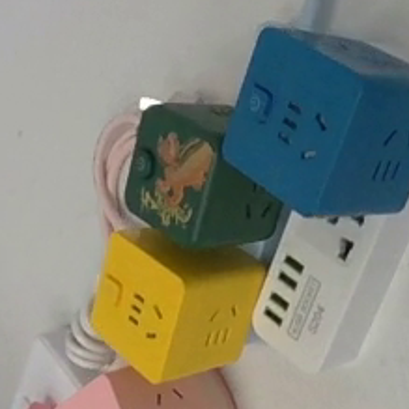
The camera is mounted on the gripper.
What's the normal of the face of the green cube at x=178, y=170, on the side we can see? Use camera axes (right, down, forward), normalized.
(-0.72, 0.04, -0.69)
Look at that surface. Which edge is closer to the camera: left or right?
right
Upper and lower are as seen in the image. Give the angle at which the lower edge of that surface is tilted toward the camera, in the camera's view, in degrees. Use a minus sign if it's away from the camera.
-1
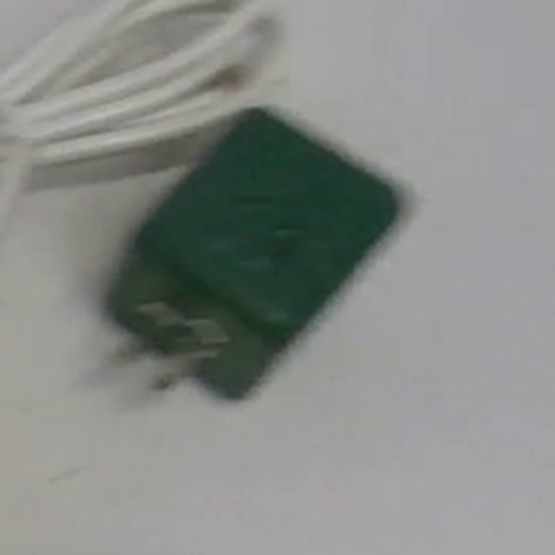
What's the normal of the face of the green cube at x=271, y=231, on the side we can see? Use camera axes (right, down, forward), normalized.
(0.27, -0.41, -0.87)
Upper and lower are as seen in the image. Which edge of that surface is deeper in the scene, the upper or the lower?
upper
